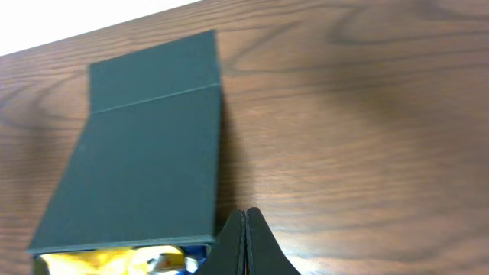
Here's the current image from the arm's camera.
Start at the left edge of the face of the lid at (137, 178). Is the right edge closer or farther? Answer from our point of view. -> Closer.
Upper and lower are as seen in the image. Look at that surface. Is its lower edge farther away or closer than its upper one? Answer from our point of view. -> Closer.
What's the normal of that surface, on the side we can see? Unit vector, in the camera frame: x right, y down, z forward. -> x=-0.28, y=-0.55, z=-0.79
